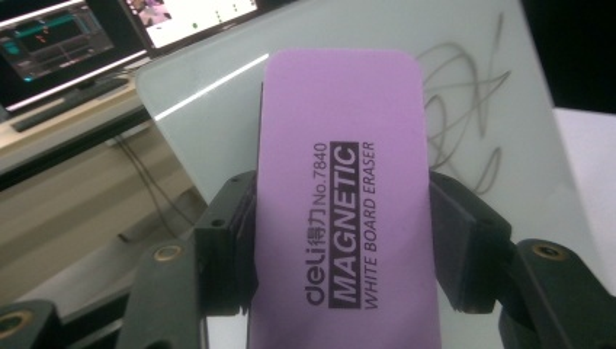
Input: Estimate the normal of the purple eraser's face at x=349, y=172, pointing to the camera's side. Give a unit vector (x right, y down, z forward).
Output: (0.02, -0.05, -1.00)
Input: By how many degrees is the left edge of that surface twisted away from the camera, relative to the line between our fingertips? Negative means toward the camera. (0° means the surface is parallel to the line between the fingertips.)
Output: -1
